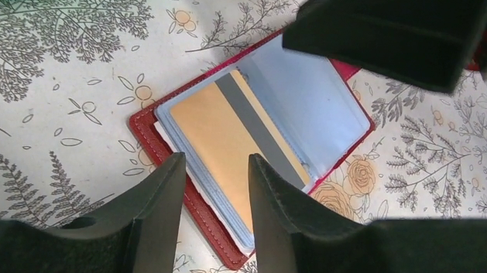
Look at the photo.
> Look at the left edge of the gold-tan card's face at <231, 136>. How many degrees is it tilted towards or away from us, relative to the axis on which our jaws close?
24° towards us
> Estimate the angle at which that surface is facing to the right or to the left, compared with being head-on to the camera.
26° to the right
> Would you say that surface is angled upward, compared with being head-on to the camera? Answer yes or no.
yes
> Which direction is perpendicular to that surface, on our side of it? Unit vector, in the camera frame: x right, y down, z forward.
x=0.46, y=-0.21, z=-0.86
